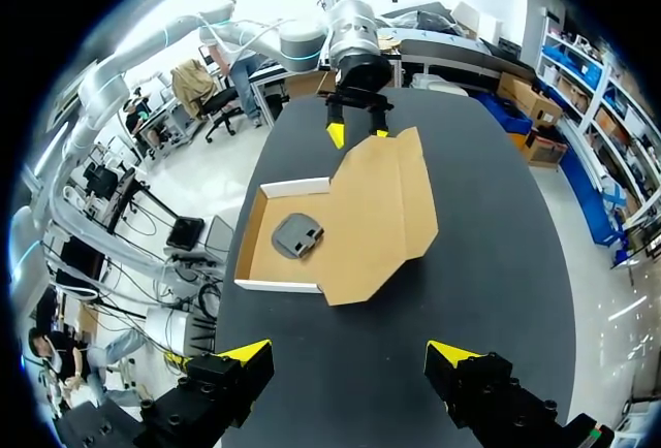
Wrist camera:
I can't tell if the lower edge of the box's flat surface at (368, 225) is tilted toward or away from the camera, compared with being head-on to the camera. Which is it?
Toward
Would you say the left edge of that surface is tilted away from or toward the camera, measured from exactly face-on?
Away
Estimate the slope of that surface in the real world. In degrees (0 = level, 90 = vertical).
42°
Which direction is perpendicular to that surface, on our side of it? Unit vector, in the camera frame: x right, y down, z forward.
(-0.79, -0.39, -0.48)
